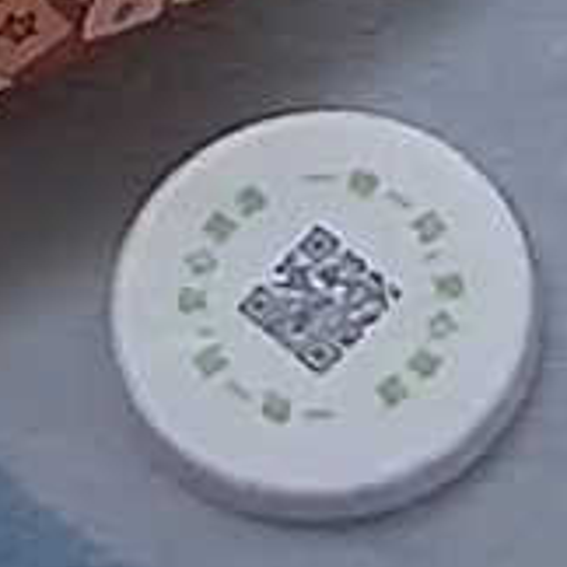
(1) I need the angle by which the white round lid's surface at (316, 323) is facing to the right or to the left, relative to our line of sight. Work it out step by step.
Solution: Normal (right, down, forward): x=-0.08, y=-0.18, z=-0.98
Result: To the left by 4 degrees
